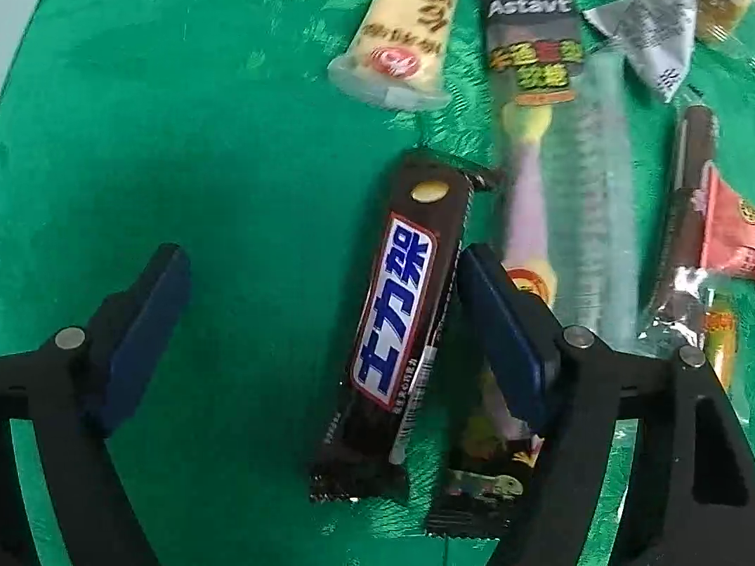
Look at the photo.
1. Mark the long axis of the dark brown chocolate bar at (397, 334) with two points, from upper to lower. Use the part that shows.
(437, 152) and (342, 508)
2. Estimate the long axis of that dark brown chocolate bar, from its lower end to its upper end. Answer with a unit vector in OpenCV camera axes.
[0.23, -0.97, 0.06]
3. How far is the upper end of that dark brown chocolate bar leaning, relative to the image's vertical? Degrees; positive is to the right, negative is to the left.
15
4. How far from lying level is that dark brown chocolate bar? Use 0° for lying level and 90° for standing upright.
5 degrees
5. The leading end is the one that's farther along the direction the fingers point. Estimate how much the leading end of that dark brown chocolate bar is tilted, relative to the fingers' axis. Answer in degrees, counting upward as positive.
54
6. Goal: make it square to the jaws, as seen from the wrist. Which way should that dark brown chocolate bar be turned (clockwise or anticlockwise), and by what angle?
turn it 18 degrees anticlockwise
